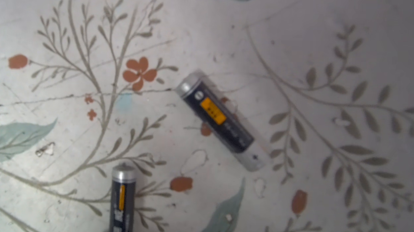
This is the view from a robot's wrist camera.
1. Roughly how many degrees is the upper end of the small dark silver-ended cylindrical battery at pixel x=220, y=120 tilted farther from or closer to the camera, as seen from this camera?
closer by 22°
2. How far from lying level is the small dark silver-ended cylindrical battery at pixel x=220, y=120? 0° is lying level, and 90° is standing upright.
3°
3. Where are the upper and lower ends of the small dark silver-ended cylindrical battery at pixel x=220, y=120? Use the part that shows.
x=184, y=78 and x=261, y=167
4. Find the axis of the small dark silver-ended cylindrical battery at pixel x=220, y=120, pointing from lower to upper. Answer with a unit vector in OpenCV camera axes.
[-0.62, -0.72, -0.31]
